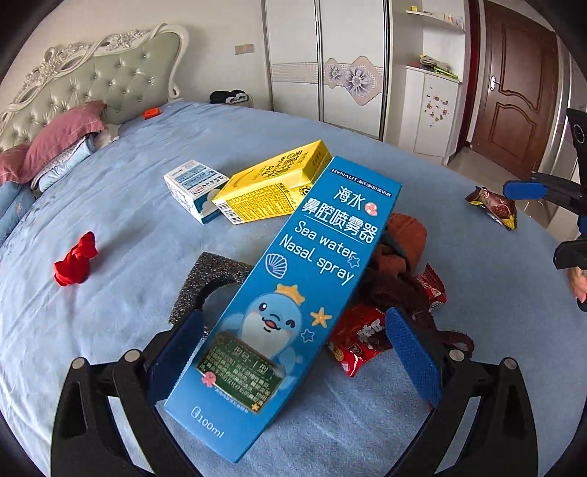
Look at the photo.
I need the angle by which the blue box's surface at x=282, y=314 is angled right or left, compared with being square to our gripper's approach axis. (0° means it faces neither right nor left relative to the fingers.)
6 deg left
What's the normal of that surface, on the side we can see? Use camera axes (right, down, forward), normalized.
x=-0.07, y=-0.45, z=-0.89
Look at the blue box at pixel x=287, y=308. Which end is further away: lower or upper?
upper
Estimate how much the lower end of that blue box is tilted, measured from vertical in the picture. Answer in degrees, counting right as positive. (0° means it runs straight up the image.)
-31
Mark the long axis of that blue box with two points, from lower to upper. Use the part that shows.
x=199, y=443 and x=368, y=165
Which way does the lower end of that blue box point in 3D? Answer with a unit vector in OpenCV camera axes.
x=-0.51, y=0.79, z=-0.35
